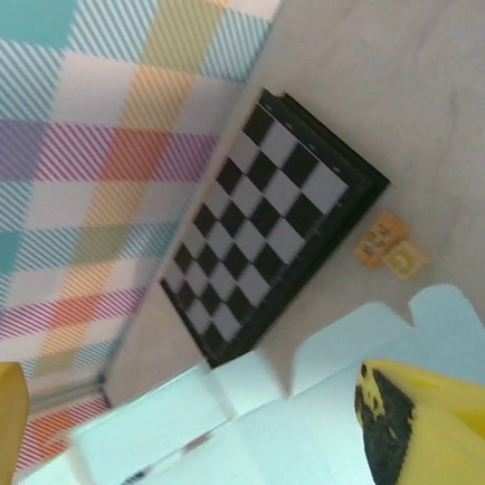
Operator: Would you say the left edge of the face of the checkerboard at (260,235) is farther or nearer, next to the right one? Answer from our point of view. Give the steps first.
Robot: Normal (right, down, forward): [-0.70, 0.09, -0.71]
Result: Farther.
